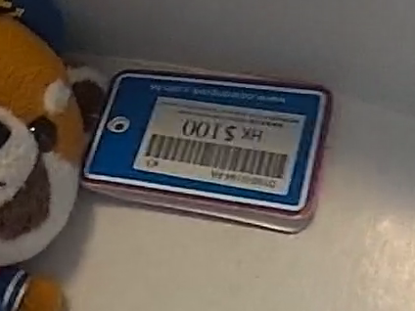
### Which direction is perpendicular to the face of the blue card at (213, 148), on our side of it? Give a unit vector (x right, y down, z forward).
[-0.21, -0.39, -0.89]

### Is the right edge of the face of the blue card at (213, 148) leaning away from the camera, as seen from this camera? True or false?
false

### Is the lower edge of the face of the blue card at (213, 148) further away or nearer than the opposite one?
nearer

